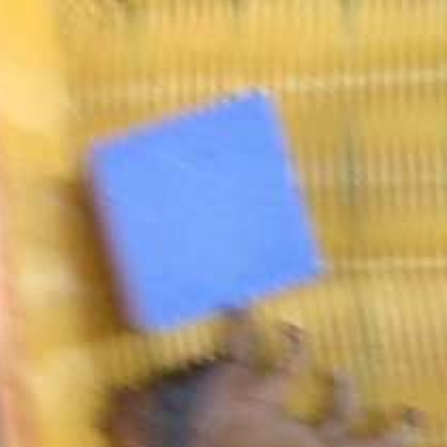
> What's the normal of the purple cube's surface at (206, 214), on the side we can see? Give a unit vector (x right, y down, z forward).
(0.22, -0.08, -0.97)
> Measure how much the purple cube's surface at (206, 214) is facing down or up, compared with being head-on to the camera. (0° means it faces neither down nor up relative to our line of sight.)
5° up
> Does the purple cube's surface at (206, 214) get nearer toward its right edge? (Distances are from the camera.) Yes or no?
No
